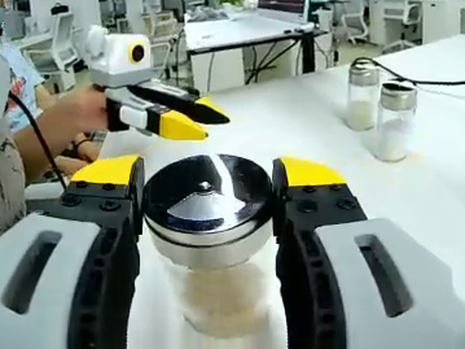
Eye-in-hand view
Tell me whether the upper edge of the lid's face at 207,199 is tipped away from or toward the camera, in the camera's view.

away from the camera

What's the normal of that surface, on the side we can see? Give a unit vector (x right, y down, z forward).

(-0.07, -0.71, -0.70)

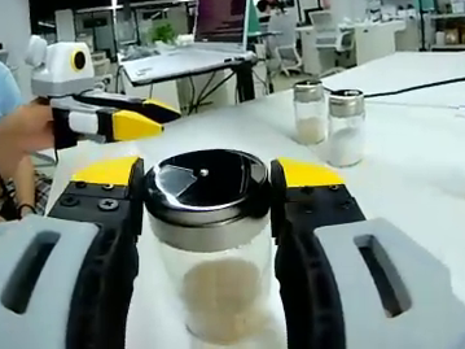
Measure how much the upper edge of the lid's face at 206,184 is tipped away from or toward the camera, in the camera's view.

52 degrees away from the camera

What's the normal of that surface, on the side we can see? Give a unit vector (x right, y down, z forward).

(-0.04, -0.81, -0.58)

